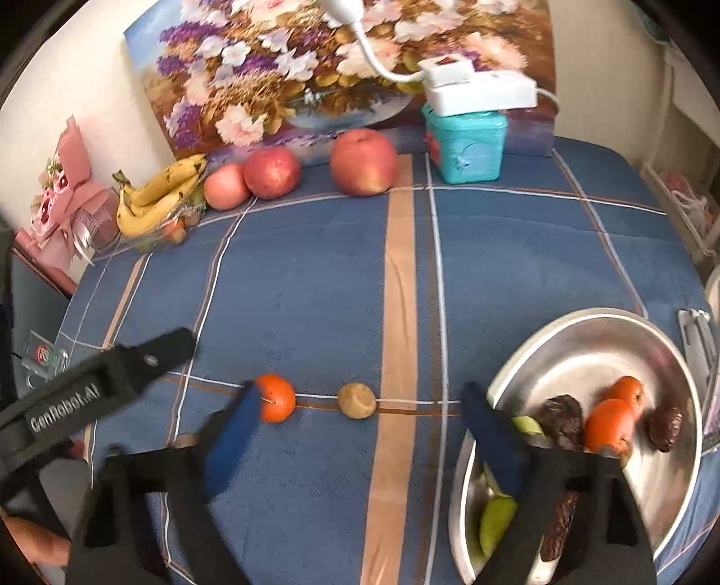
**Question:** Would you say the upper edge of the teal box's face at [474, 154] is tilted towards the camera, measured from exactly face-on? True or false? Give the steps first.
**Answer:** Normal (right, down, forward): (0.07, 0.84, -0.53)
Result: True.

